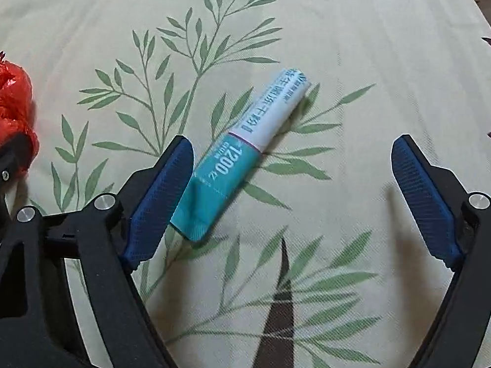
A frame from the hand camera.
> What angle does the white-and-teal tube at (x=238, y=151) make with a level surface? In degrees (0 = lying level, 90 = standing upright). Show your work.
Ends: lower (x=177, y=231); upper (x=299, y=70)
Axis, upper to lower (right, down, forward): x=-0.59, y=0.81, z=-0.07
Up: x=-0.17, y=-0.32, z=-0.93
Result: 5 deg
